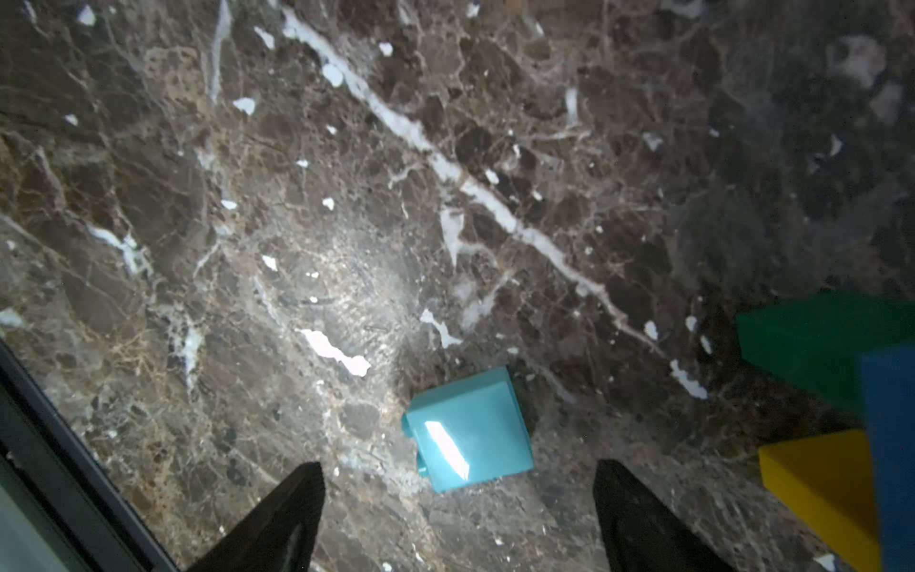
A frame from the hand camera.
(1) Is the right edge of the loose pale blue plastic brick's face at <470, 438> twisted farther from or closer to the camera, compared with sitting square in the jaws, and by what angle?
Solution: closer to the camera by 6 degrees
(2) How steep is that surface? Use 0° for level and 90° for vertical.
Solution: 2 degrees
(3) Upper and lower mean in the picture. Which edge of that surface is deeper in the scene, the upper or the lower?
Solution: the lower edge
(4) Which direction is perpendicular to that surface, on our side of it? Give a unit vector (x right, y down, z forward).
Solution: (-0.10, 0.12, -0.99)
